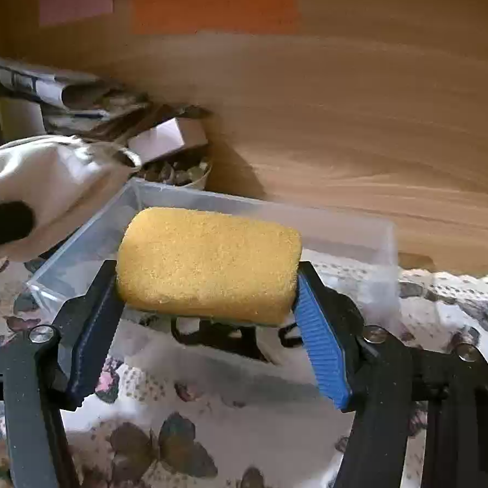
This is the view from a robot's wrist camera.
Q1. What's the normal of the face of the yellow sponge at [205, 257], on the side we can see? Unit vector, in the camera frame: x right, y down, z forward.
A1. (0.18, -0.39, -0.90)

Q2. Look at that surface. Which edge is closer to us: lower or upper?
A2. Lower.

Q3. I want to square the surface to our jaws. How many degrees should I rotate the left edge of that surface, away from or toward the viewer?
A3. Turn it away from the viewer by 5°.

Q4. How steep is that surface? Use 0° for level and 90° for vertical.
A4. 27°.

